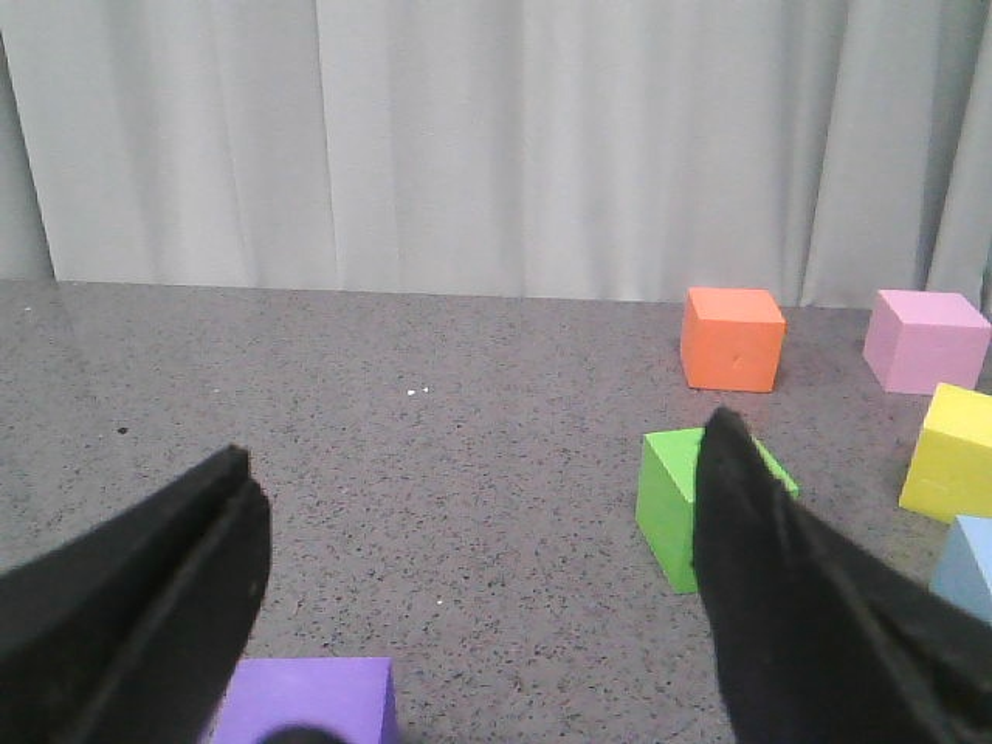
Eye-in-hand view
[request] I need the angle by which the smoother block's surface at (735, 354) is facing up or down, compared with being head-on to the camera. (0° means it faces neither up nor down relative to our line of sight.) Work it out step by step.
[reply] Normal (right, down, forward): x=-0.14, y=0.52, z=-0.84
Result: down by 30 deg
